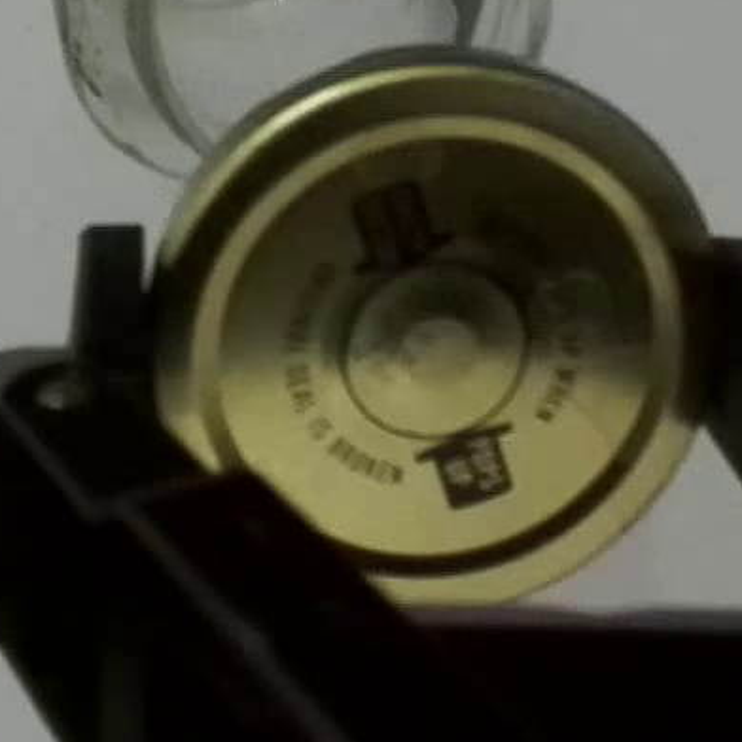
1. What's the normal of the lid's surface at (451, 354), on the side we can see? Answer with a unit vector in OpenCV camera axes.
[0.16, 0.30, -0.94]
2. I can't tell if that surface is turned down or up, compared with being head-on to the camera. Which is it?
down
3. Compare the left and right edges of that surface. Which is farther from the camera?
the right edge
